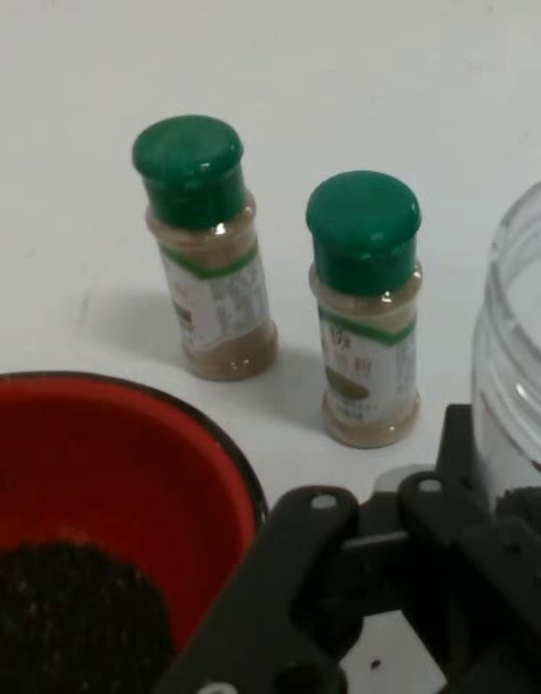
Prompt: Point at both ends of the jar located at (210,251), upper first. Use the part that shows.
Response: (180,116) and (239,379)

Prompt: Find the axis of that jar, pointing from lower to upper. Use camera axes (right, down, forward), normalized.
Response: x=-0.13, y=-0.72, z=-0.68

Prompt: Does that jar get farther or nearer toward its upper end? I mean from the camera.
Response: nearer

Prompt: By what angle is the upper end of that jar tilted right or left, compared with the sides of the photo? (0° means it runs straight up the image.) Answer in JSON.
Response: {"direction": "left", "degrees": 13}

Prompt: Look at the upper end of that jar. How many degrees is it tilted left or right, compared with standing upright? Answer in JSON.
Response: {"direction": "none", "degrees": 0}

